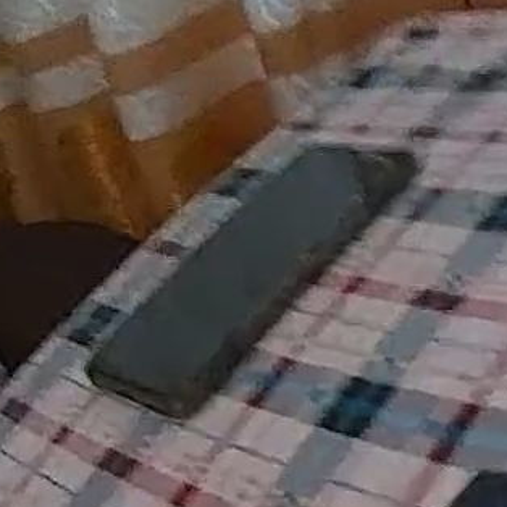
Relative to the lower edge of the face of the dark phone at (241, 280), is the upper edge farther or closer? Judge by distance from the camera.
Farther

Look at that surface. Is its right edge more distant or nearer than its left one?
Nearer

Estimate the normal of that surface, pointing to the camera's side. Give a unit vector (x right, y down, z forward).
(-0.37, -0.80, -0.48)

